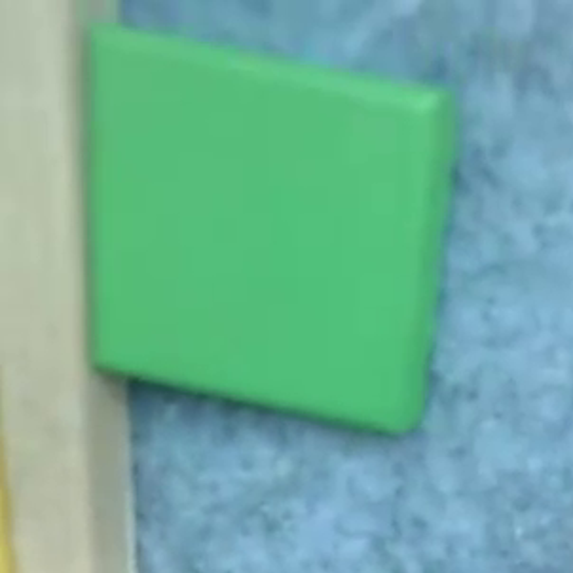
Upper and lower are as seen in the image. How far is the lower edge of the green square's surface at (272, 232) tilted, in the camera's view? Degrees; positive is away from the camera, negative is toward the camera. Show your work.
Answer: Normal (right, down, forward): x=-0.42, y=0.16, z=-0.89
Result: 6
